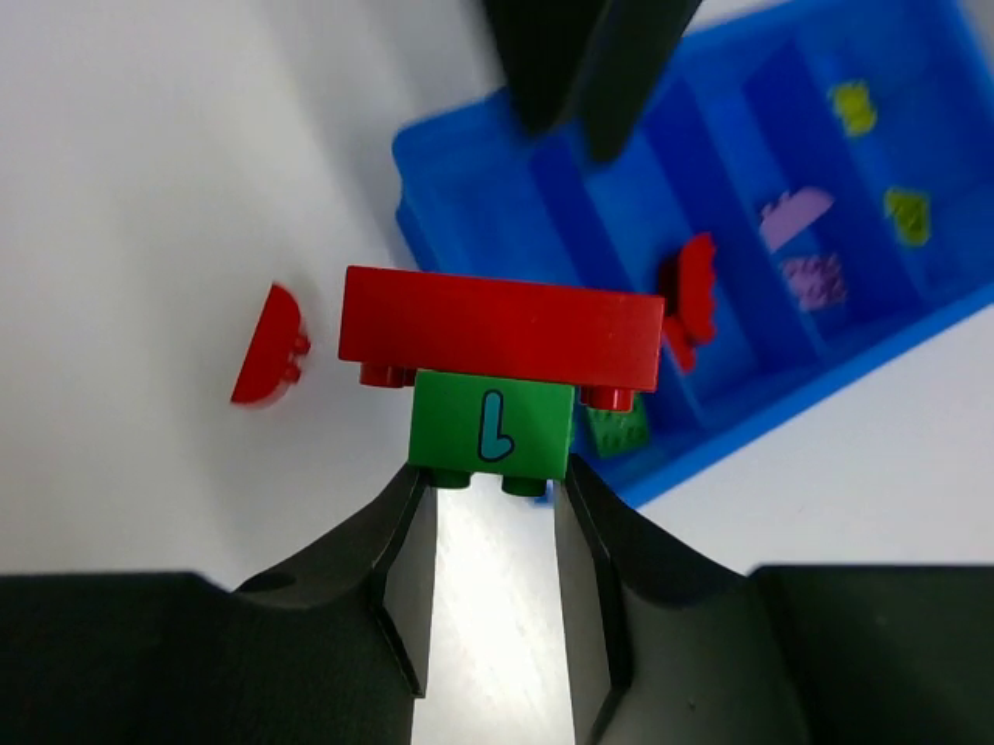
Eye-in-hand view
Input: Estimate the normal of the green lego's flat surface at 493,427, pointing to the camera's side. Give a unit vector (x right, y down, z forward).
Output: [-0.01, 0.04, -1.00]
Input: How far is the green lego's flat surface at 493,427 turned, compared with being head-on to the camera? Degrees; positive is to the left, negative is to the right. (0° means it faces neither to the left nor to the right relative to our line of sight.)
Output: 1
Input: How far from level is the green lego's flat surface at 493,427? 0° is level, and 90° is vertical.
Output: 16°.
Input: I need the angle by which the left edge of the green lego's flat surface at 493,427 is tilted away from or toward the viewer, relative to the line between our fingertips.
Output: 0°.
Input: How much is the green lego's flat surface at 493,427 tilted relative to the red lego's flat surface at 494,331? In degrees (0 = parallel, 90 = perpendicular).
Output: 4°.
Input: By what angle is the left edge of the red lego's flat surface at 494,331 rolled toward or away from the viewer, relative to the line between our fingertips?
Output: Away by 1°.
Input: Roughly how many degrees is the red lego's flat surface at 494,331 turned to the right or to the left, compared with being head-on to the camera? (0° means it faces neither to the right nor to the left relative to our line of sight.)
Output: Left by 2°.
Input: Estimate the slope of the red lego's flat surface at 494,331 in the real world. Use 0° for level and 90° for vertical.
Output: 15°.
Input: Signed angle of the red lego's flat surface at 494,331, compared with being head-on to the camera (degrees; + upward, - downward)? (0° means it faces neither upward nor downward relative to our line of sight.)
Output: 5
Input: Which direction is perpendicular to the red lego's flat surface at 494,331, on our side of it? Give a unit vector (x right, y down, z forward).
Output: [-0.03, -0.02, -1.00]
